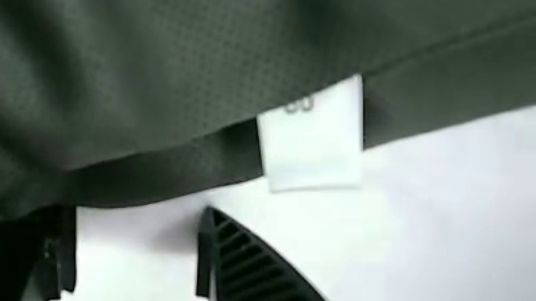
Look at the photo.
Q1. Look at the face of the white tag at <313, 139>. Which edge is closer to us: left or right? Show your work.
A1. Normal (right, down, forward): x=0.25, y=0.38, z=-0.89
Result: left

